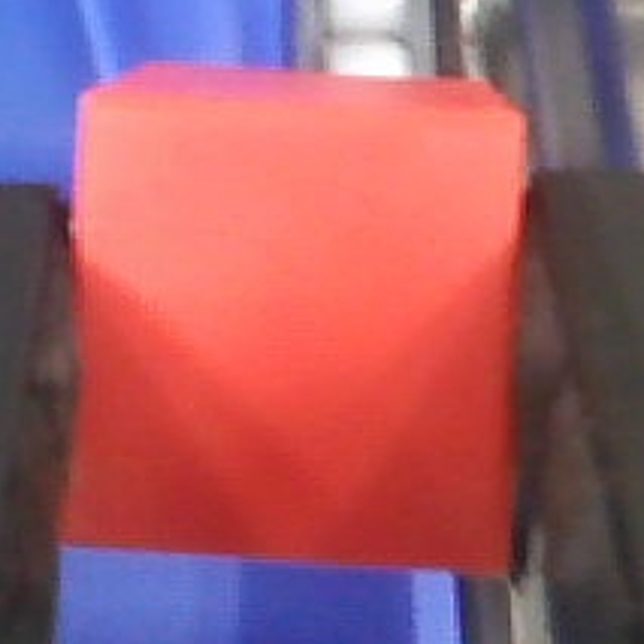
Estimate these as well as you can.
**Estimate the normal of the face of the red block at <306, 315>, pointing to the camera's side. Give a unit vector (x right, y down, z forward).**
(-0.03, 0.35, -0.94)

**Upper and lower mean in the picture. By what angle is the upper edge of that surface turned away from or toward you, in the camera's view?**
Toward by 20 degrees

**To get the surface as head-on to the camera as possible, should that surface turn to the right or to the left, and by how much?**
Turn it right by 2 degrees

